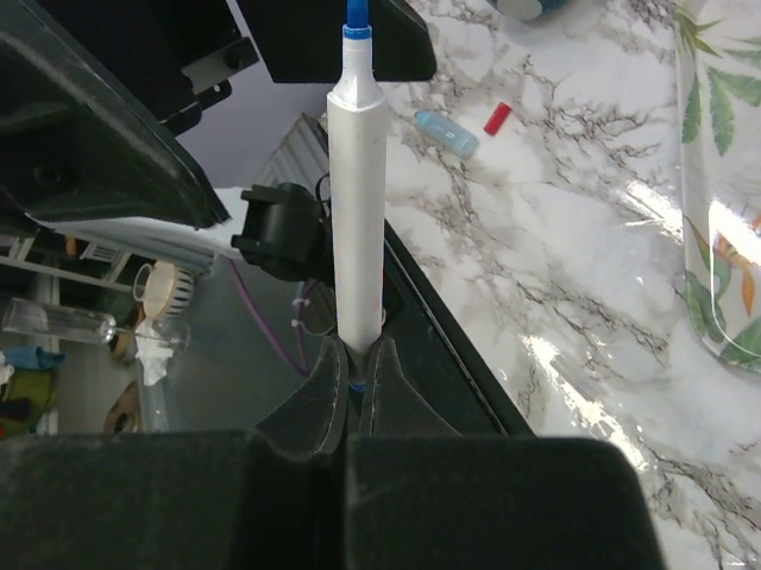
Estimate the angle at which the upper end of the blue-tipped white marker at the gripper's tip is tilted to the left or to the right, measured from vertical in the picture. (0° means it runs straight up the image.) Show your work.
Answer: Ends: upper 360,0; lower 355,371
Result: 1° to the right
